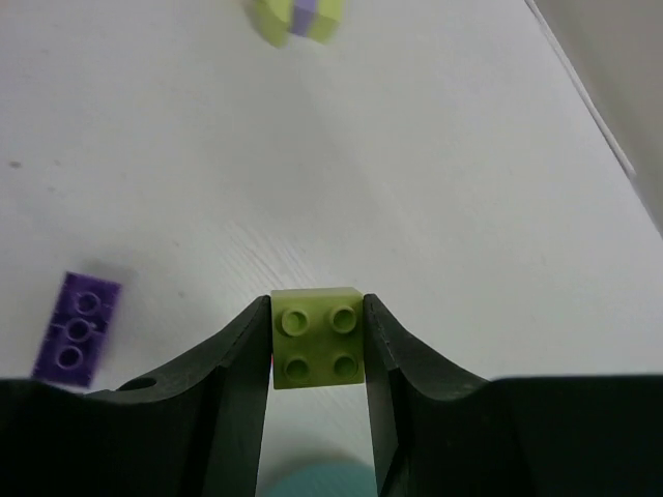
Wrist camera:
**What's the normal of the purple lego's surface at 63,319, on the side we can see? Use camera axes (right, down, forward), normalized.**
[0.35, -0.13, -0.93]

